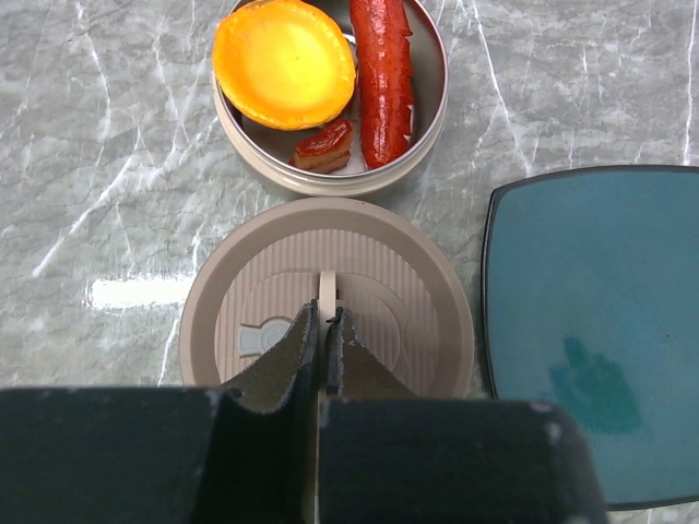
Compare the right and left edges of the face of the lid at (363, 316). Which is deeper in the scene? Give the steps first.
Normal (right, down, forward): [0.13, -0.15, -0.98]
Result: The right edge
